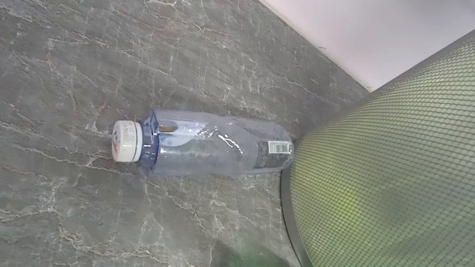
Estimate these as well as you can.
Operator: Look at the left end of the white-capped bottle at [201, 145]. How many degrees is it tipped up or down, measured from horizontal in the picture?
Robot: 1 degree up
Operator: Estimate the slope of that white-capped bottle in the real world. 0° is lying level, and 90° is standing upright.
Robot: 4 degrees
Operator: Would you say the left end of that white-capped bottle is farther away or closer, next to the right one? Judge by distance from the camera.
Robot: closer
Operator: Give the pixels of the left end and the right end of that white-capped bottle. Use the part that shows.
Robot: [111, 143] and [293, 147]
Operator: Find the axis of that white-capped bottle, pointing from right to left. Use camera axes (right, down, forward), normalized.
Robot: [-0.84, -0.03, -0.54]
